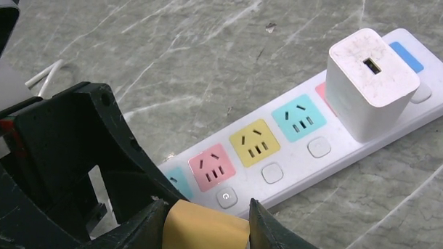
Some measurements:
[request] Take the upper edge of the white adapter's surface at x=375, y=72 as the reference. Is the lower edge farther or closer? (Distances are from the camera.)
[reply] Closer
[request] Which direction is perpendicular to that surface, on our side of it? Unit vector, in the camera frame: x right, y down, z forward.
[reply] [-0.28, -0.43, -0.86]
